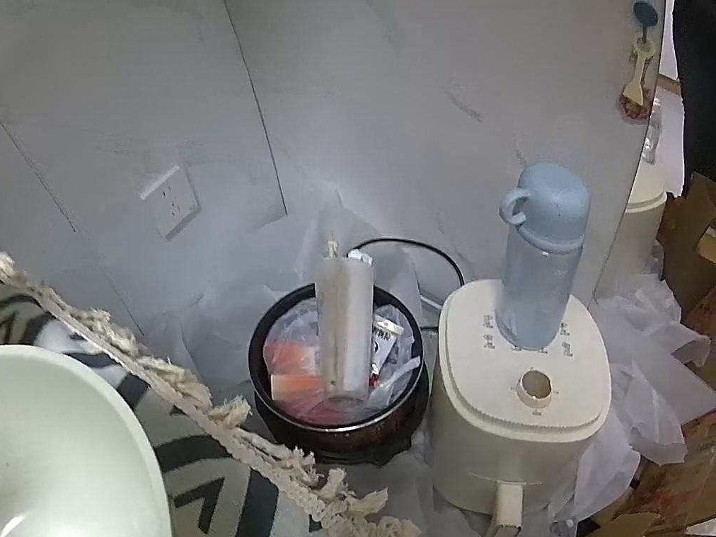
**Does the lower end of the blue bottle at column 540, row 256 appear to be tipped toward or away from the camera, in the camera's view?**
Away

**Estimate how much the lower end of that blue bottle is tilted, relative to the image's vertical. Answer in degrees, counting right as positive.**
-11

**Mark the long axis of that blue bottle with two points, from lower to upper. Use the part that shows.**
column 519, row 347 and column 554, row 163

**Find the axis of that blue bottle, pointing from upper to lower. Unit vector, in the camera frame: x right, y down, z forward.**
(0.08, 0.72, 0.69)

